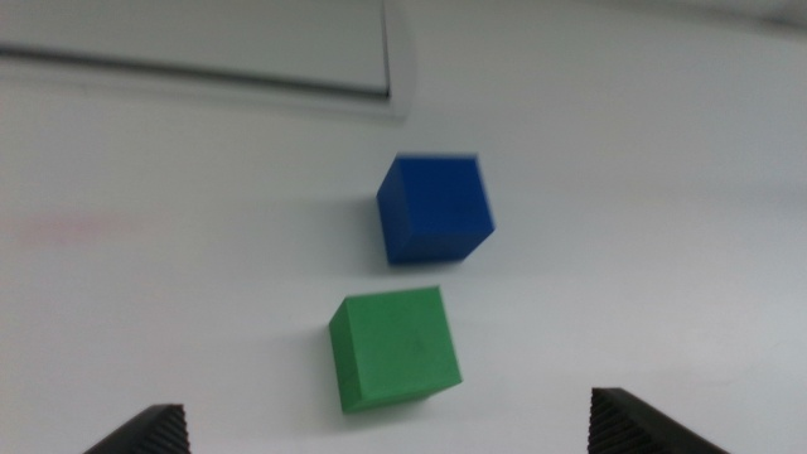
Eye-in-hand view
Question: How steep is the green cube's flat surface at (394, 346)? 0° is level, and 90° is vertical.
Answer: 1 degree

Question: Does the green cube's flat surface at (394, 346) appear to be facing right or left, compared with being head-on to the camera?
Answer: right

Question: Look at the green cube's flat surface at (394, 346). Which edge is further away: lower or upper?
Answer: the upper edge

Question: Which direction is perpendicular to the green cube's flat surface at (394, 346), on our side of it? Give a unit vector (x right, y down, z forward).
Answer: x=0.22, y=-0.36, z=-0.91

